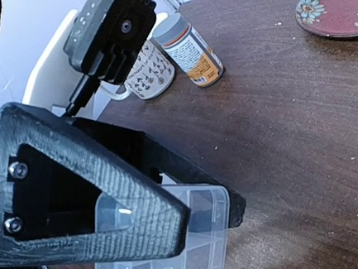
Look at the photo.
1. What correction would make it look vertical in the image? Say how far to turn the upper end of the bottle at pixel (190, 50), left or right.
Turn it 39° right
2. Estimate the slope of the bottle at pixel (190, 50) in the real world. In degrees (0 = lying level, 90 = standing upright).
88°
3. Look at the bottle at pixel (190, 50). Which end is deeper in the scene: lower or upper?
Lower
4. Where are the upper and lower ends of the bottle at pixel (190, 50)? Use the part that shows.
(164, 20) and (214, 82)
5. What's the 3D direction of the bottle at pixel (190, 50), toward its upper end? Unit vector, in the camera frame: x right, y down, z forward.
[-0.56, -0.60, -0.57]
